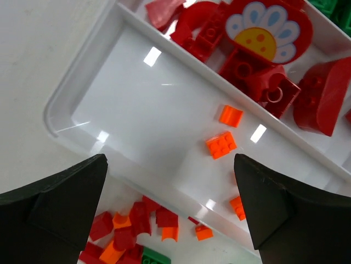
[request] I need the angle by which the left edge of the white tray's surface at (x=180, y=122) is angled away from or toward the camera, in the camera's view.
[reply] Toward the camera by 4 degrees.
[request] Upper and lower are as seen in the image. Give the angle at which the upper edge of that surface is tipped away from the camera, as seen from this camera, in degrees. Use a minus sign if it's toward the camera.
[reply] -6
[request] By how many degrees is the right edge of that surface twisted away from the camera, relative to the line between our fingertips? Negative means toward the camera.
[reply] 3
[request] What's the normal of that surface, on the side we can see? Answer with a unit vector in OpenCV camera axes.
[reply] (0.05, 0.15, -0.99)
